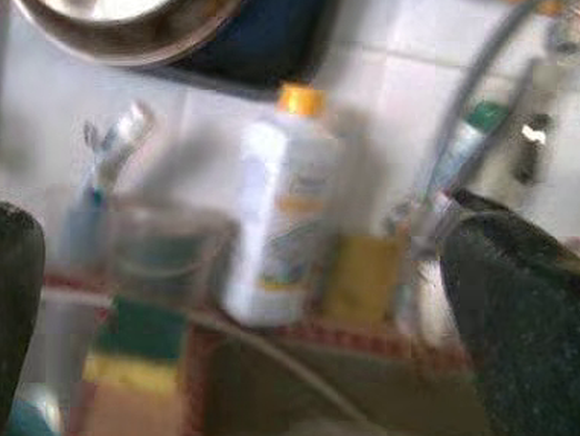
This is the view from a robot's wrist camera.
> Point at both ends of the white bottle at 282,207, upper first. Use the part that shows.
302,85 and 262,329
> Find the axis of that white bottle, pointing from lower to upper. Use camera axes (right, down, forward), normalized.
(0.16, -0.96, -0.22)
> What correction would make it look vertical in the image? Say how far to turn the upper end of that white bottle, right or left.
Turn it 9 degrees left
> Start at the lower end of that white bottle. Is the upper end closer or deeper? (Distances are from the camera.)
Closer
